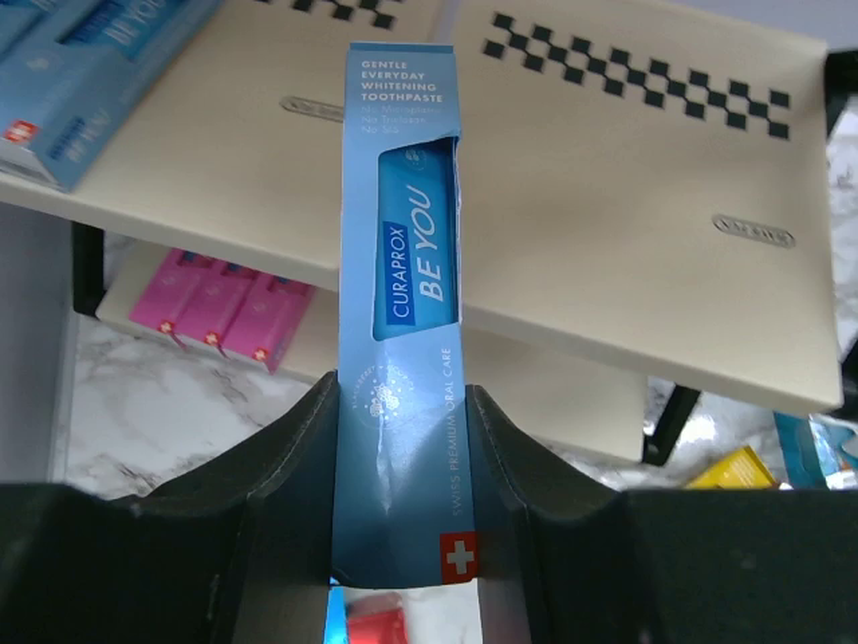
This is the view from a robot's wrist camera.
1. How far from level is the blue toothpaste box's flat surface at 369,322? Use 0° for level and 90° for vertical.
3°
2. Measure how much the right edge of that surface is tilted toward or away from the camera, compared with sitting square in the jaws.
6° away from the camera
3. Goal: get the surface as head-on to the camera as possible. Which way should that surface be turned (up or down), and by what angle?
turn it 19° down
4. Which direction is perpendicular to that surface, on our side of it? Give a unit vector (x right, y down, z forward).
x=0.09, y=-0.33, z=-0.94
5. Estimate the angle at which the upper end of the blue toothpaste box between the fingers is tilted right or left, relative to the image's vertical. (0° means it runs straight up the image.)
1° left
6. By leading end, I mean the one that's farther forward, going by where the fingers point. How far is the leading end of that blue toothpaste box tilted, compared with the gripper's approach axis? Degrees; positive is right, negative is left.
-3
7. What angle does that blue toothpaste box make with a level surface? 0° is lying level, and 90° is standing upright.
2°
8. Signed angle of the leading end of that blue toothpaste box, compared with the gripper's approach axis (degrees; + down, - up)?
-20
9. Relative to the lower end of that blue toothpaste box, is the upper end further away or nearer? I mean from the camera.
further away
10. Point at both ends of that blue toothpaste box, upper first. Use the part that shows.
392,44 and 406,587
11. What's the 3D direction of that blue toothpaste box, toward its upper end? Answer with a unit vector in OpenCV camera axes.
x=-0.04, y=-0.94, z=0.35
